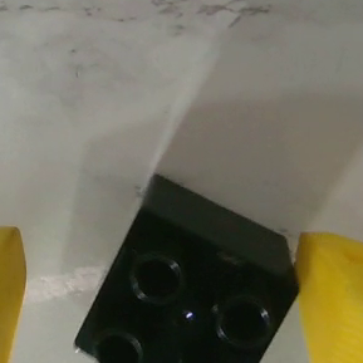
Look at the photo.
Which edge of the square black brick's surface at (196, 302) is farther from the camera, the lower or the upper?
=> the lower edge
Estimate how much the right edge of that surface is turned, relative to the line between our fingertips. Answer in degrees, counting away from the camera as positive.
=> -10
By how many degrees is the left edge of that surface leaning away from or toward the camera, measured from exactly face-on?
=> away from the camera by 8 degrees
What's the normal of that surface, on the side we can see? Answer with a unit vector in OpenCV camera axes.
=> [-0.14, 0.28, -0.95]
